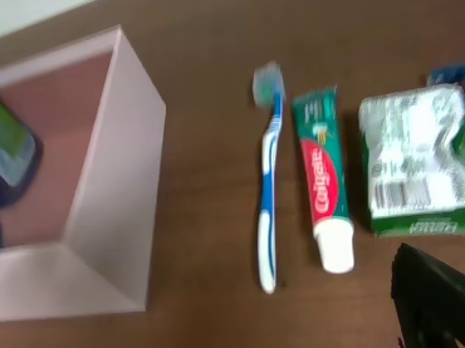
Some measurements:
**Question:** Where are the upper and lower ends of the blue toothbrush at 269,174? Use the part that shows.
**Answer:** 273,62 and 264,292

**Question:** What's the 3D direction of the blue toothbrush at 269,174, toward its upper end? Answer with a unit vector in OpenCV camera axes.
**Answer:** [0.09, -0.81, 0.58]

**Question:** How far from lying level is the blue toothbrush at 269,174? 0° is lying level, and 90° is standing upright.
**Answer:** 0°

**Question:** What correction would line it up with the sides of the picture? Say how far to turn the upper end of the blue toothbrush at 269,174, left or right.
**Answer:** Turn it left by 2°

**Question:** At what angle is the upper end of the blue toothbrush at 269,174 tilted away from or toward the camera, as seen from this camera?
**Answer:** Away by 39°

